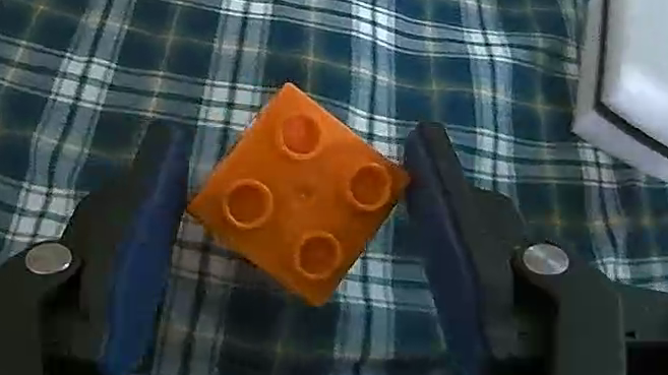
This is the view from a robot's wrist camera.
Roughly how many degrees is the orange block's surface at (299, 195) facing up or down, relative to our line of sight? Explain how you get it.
Normal (right, down, forward): [0.16, -0.11, -0.98]
Result: 6° up

